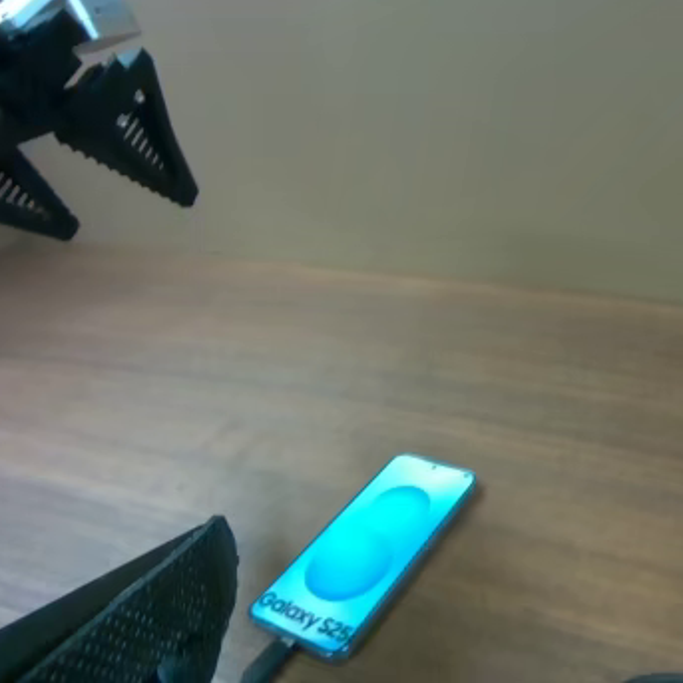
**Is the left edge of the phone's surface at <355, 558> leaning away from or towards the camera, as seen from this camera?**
Away from the camera.

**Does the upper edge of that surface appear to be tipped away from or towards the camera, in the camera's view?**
Away from the camera.

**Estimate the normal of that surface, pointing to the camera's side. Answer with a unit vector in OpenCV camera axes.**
[-0.21, -0.87, -0.45]

